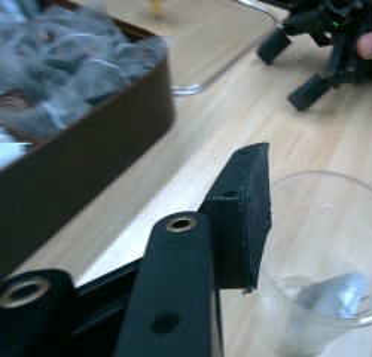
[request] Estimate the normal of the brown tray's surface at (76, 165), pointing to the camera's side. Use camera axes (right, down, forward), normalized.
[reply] (0.83, 0.37, -0.42)
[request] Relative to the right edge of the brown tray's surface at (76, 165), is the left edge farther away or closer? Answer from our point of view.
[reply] closer
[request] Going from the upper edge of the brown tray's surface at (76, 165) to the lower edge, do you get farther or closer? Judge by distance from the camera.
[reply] farther
